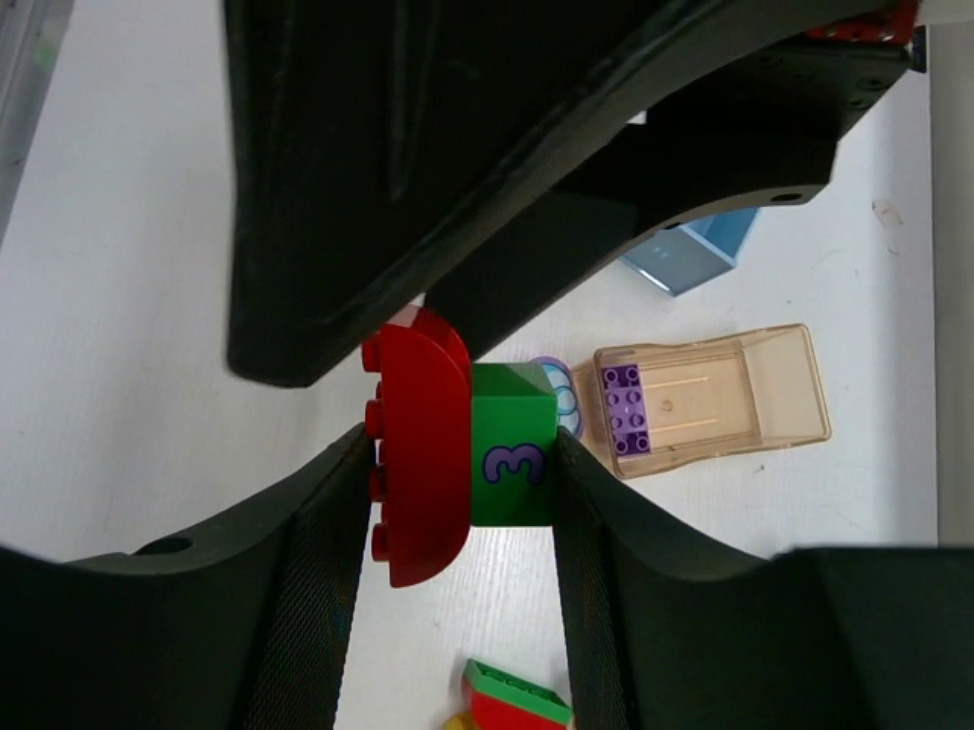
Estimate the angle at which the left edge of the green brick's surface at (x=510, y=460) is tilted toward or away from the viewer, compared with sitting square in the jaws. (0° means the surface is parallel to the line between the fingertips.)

1° toward.

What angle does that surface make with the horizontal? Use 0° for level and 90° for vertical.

26°.

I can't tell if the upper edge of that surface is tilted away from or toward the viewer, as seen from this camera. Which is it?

Toward.

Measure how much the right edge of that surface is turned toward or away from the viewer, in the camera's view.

3° away.

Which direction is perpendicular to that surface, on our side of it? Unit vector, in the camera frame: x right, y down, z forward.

x=0.01, y=0.23, z=-0.97

